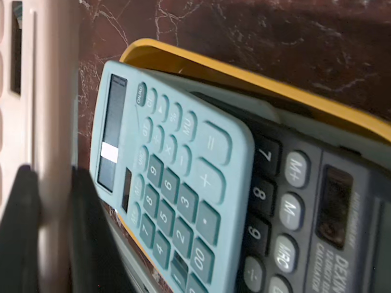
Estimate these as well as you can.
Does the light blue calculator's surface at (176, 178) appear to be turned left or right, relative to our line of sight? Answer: Left
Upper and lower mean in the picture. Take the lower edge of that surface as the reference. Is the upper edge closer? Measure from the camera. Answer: Yes
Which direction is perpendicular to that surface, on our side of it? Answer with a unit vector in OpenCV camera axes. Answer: x=-0.75, y=0.07, z=-0.66
